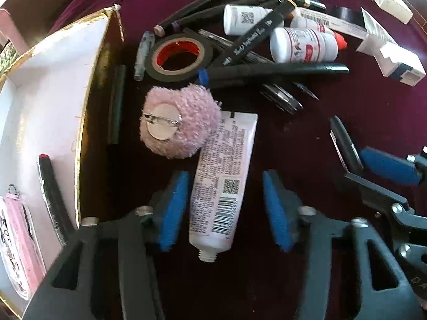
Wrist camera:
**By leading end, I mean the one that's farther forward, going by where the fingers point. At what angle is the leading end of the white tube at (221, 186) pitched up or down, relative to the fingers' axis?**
up by 49°

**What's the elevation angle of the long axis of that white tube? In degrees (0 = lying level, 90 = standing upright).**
3°

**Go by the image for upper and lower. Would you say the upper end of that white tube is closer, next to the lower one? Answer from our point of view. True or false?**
false

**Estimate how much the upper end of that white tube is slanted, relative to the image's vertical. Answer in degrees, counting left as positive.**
-13

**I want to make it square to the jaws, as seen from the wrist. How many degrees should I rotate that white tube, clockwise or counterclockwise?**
turn it counterclockwise by 17°

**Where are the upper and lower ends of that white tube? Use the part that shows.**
(238, 110) and (202, 261)

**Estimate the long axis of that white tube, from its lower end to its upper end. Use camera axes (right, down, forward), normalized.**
(0.24, -0.94, 0.26)

